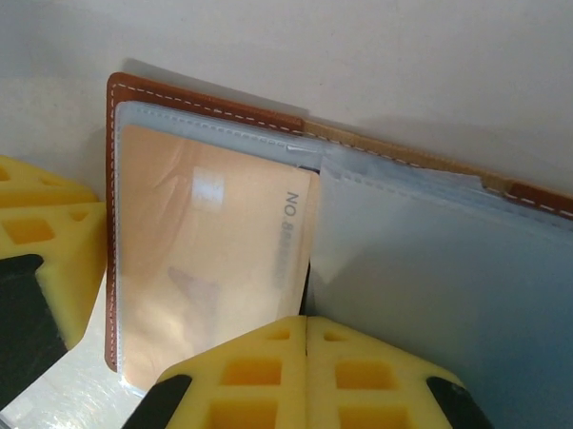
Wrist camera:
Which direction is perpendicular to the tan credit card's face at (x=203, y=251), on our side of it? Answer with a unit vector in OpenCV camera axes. [-0.39, 0.27, -0.88]
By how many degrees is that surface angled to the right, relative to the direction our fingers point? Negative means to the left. -20
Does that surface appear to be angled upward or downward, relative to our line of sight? down
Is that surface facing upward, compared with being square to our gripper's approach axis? yes
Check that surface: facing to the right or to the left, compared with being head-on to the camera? left
